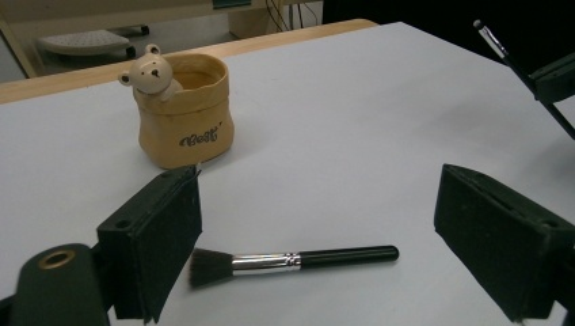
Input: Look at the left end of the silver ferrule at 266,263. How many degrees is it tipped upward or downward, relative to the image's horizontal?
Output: 4° down
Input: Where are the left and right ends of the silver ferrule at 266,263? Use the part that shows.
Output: 232,266 and 300,261
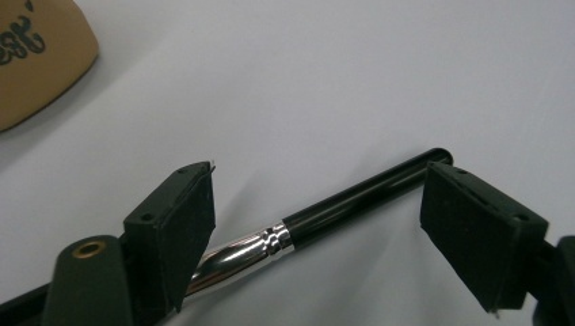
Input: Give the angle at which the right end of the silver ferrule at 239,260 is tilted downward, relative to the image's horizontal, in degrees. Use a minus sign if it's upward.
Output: -28
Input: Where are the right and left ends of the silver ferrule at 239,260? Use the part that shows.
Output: 289,234 and 184,289
